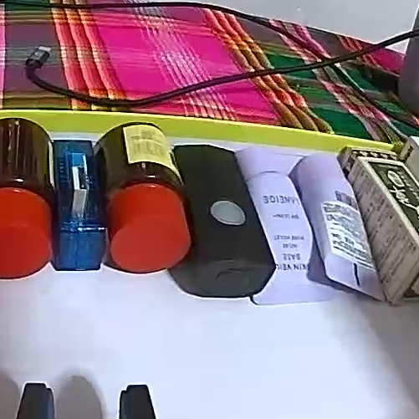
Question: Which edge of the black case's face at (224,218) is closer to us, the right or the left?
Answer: Left.

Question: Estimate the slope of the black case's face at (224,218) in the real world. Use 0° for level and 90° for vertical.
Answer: 5°.

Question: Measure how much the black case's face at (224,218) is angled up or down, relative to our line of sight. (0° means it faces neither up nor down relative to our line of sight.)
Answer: 45° up.

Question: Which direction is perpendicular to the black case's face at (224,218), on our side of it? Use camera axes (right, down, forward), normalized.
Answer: [0.31, -0.68, -0.66]

